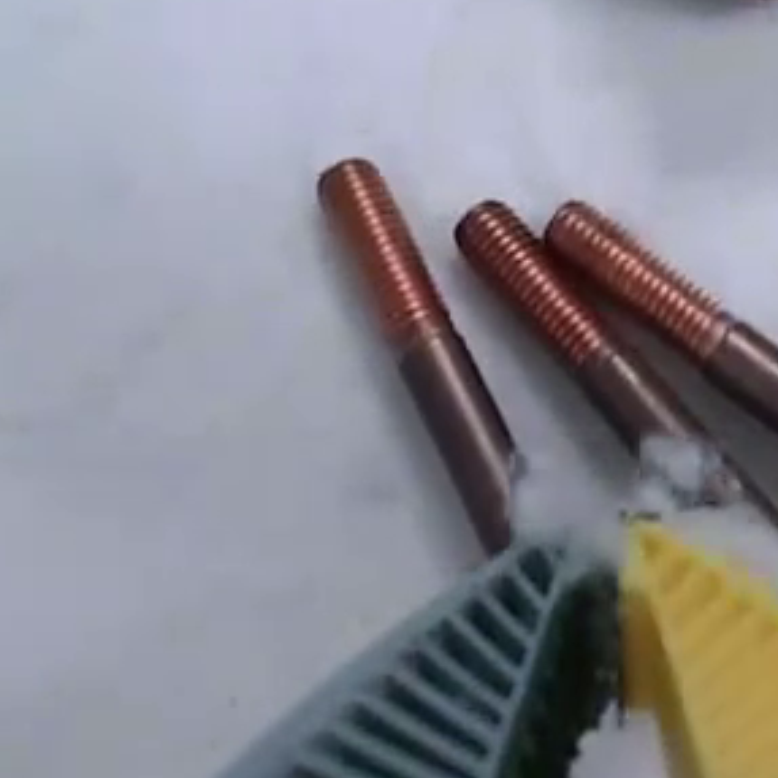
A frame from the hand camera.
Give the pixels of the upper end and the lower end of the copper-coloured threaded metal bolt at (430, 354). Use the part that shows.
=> (344, 161) and (515, 543)
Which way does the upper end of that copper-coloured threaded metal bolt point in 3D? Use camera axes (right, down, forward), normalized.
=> x=-0.38, y=-0.88, z=0.28
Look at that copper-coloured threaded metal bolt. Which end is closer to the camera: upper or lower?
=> The lower end.
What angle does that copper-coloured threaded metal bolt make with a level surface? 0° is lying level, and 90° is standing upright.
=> 1 deg.
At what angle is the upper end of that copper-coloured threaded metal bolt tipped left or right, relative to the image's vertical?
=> Left by 24 deg.
